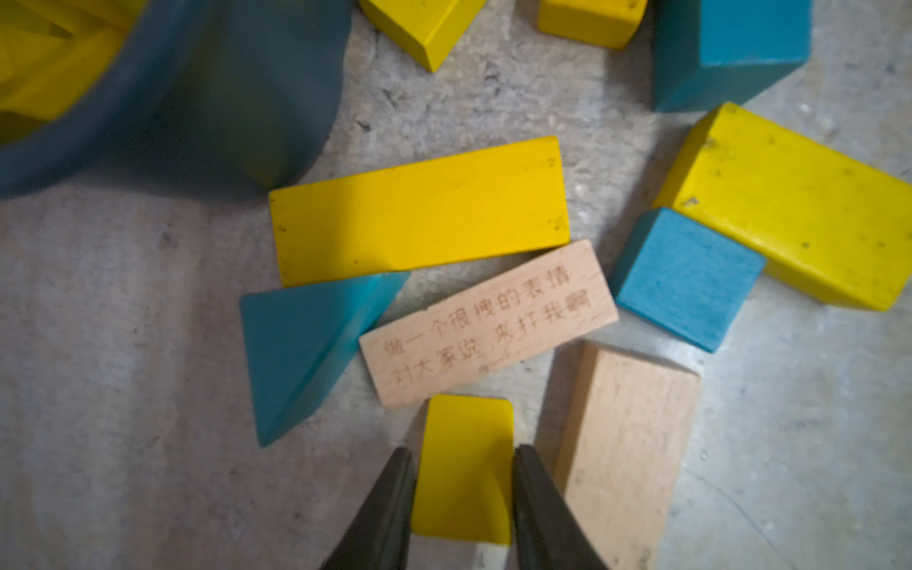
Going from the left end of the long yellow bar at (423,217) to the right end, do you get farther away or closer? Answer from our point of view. Closer
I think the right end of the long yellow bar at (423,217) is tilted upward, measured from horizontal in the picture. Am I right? Yes
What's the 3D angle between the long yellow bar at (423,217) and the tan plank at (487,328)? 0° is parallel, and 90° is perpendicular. 13 degrees
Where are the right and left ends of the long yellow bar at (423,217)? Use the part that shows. (564,188) and (272,249)
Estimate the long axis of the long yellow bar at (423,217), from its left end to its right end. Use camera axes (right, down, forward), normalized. (0.98, -0.17, -0.12)
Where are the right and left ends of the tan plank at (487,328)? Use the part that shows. (605,277) and (370,377)
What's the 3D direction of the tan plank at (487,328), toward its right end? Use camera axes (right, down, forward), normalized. (0.92, -0.38, -0.12)
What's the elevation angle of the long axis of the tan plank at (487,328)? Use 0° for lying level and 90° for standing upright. 0 degrees
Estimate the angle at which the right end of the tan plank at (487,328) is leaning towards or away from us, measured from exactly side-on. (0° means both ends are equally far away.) 5 degrees towards us
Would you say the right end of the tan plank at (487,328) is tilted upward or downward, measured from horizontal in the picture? Upward
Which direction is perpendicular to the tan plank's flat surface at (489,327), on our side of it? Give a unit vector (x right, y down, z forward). (-0.12, 0.04, -0.99)
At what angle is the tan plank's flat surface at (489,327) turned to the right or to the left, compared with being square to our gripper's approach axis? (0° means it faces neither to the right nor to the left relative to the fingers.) 7 degrees to the left
